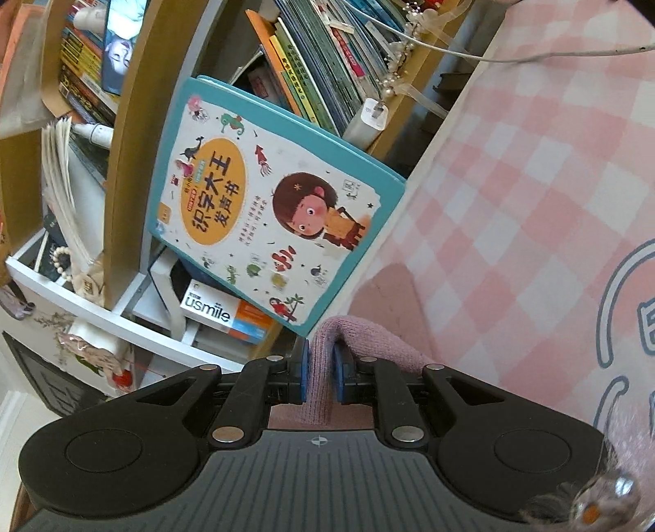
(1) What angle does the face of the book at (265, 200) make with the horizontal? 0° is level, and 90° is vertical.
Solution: 72 deg
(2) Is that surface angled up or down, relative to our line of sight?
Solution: down
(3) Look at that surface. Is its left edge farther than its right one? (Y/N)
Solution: Y
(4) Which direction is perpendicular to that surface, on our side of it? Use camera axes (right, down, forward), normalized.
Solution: (-0.28, 0.44, -0.86)
